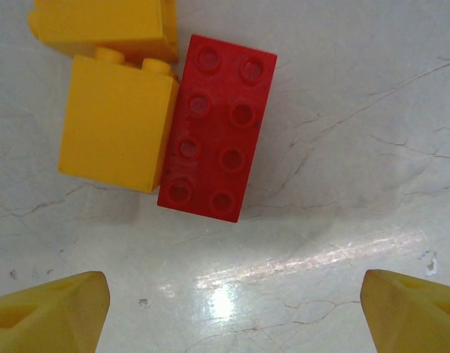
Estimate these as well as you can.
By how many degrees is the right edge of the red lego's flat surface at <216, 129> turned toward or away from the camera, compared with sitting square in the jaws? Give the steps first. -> Normal (right, down, forward): (0.01, 0.17, -0.99)
Line between the fingertips: (1.00, -0.01, -0.02)
Result: away by 2°
